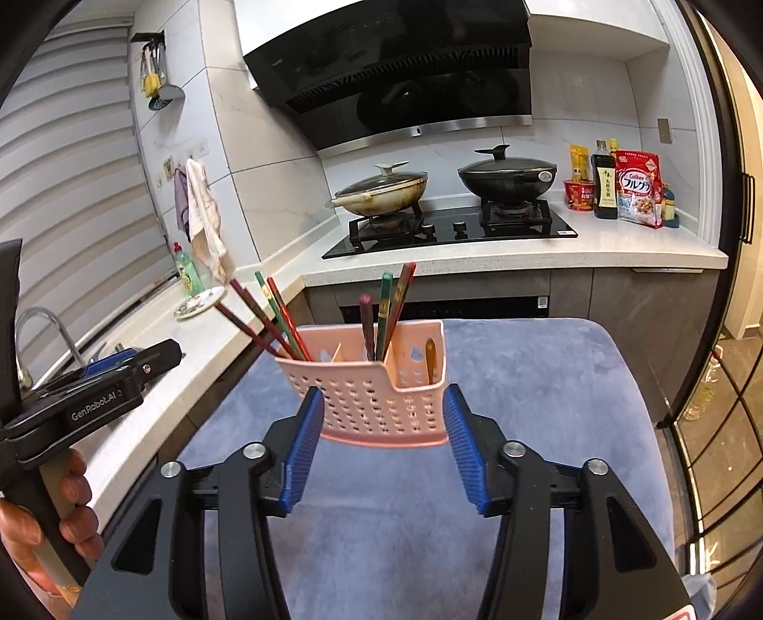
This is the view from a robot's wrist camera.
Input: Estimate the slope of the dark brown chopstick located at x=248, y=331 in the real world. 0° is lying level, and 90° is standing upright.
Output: 68 degrees
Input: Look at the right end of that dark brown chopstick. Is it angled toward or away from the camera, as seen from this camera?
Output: away
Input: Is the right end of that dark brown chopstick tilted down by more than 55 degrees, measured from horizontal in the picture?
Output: no
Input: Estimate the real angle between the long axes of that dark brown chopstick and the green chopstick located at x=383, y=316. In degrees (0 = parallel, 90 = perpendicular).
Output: 32 degrees
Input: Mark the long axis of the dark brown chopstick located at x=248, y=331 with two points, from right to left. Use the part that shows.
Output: x=281, y=358 and x=215, y=303
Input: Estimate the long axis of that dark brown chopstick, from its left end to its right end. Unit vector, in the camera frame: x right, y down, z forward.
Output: [0.48, 0.62, 0.63]
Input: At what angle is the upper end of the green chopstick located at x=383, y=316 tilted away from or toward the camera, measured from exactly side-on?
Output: toward by 48 degrees
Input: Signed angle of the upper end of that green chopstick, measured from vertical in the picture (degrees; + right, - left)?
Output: 6
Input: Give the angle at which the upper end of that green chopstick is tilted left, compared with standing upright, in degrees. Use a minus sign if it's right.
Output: -14
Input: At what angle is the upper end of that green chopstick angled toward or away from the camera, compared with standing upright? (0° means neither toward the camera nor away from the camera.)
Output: toward by 19 degrees
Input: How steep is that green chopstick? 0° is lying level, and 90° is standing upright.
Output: 67 degrees
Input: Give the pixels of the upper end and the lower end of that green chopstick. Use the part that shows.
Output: x=388, y=271 and x=378, y=361
